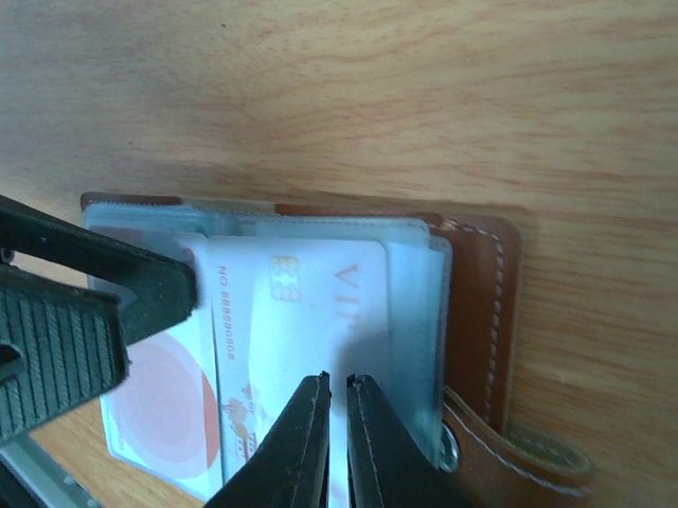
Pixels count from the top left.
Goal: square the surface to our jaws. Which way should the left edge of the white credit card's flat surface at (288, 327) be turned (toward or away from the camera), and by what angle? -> Turn it 31 degrees toward the camera.
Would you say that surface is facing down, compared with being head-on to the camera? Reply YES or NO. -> YES
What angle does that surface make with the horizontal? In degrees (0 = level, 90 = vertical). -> 3 degrees.
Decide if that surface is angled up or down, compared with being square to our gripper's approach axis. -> Up.
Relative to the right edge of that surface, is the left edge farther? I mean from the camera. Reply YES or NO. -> YES
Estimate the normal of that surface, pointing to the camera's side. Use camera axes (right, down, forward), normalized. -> (-0.52, 0.15, -0.84)
